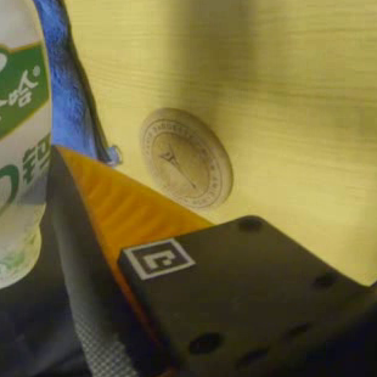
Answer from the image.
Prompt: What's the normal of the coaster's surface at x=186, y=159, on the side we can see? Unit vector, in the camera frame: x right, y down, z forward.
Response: [-0.68, 0.49, -0.55]

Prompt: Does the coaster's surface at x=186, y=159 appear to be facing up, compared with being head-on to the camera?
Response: No

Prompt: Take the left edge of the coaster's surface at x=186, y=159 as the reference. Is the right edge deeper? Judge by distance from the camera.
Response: No

